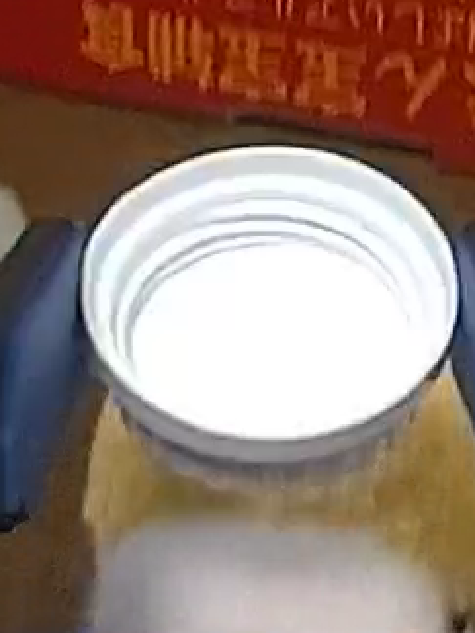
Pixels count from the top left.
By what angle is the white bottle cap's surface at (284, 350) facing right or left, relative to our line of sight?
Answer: Left by 3 deg
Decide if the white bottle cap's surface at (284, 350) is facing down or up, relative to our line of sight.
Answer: Up
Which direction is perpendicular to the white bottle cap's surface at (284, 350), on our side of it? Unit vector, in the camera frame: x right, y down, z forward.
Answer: x=-0.07, y=-0.54, z=-0.84
